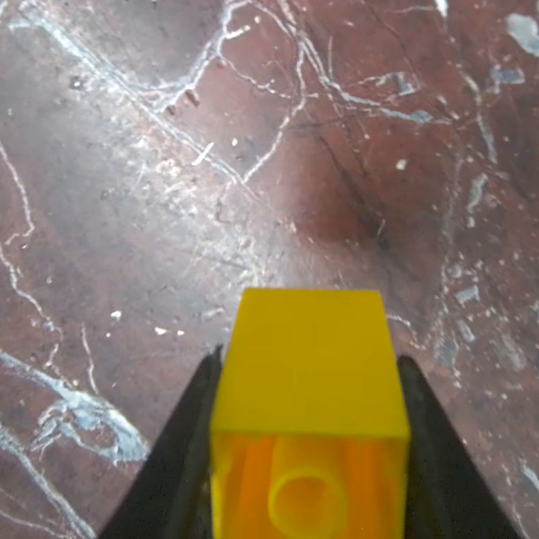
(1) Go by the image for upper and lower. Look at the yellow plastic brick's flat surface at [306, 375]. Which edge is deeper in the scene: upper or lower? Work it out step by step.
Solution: Normal (right, down, forward): x=0.02, y=-0.88, z=-0.48
Result: Upper.
